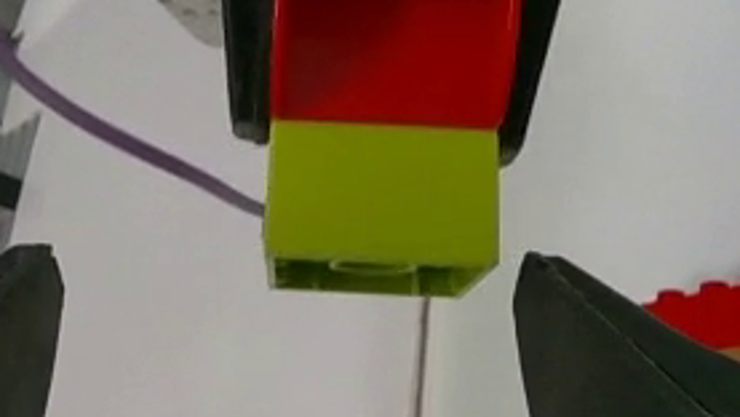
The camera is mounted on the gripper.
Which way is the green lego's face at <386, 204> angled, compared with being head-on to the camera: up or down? Up
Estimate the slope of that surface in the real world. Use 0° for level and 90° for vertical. 52°
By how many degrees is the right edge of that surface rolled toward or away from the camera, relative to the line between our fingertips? 0°
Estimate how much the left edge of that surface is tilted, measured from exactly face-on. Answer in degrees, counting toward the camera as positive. 5
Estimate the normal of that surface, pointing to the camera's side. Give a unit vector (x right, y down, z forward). (0.07, -0.22, -0.97)
